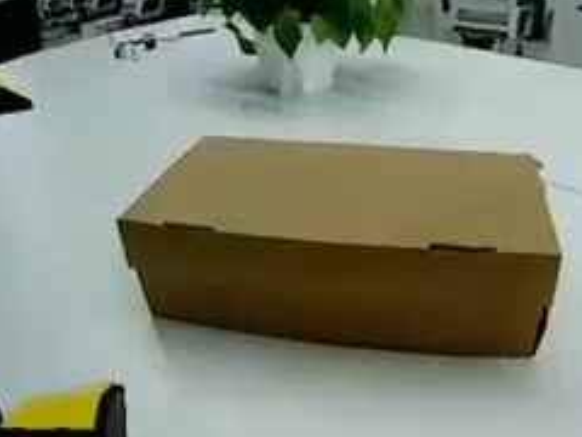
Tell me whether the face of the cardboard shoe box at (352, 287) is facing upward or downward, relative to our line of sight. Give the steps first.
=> Normal (right, down, forward): (-0.29, 0.53, -0.79)
Result: down
